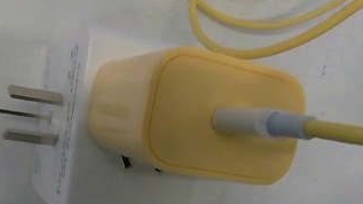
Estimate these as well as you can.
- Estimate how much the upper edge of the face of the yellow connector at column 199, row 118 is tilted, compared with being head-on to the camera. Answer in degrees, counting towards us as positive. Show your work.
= Normal (right, down, forward): x=0.40, y=0.01, z=-0.92
Result: 3
